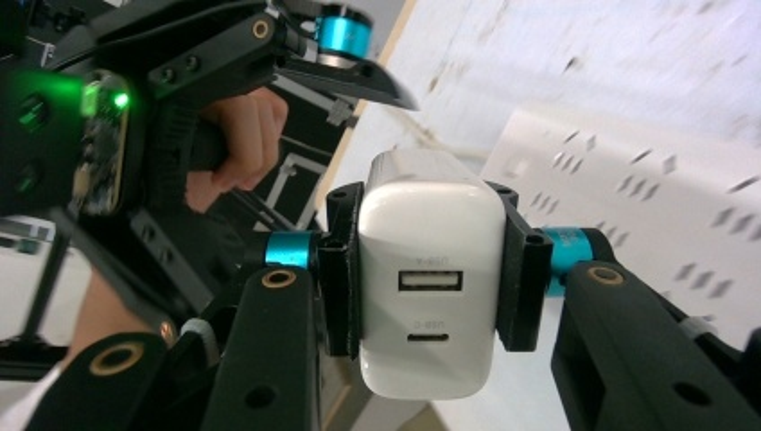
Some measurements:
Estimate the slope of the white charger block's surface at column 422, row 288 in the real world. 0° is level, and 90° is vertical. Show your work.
Normal (right, down, forward): (-0.01, 0.26, -0.97)
Up: (-0.81, -0.31, -0.51)
Result: 65°
